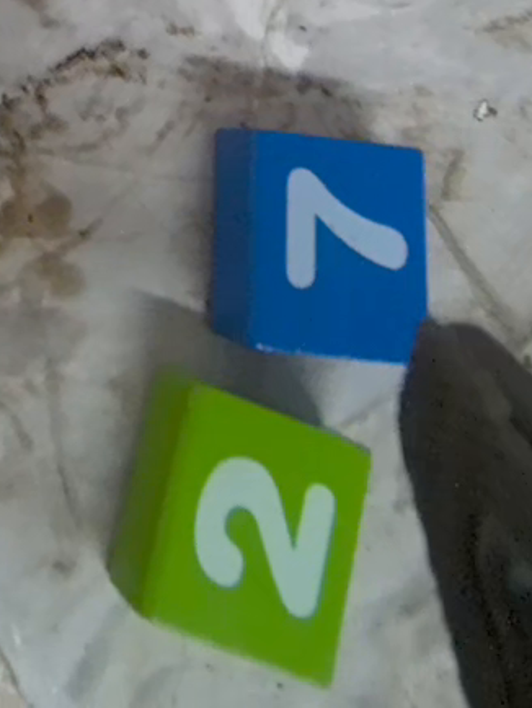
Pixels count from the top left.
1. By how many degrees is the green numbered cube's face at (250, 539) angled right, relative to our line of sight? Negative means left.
23
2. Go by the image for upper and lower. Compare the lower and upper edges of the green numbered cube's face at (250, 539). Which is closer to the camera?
Upper.
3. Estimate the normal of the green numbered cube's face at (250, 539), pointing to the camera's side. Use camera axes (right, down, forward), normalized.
[0.41, 0.14, -0.90]
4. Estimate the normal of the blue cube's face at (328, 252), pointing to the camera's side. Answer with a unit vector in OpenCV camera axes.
[0.41, 0.14, -0.90]
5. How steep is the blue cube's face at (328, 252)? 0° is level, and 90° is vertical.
0 deg.
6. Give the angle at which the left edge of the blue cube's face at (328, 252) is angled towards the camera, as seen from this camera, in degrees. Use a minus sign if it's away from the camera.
28
